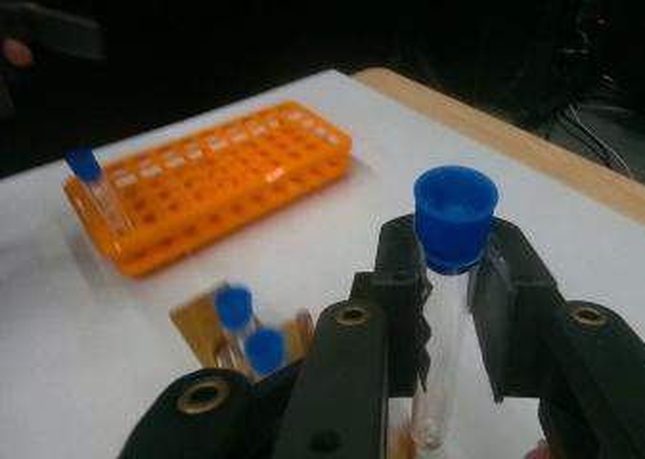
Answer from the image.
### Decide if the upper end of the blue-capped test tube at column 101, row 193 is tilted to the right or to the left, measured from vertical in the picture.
left

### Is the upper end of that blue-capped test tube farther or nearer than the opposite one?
nearer

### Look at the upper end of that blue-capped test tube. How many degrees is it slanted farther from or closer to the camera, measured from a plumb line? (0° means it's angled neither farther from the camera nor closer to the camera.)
8° closer

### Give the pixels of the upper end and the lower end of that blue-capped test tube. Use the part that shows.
column 76, row 150 and column 124, row 233

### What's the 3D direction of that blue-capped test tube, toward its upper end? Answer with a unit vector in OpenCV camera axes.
x=-0.02, y=-0.66, z=-0.76

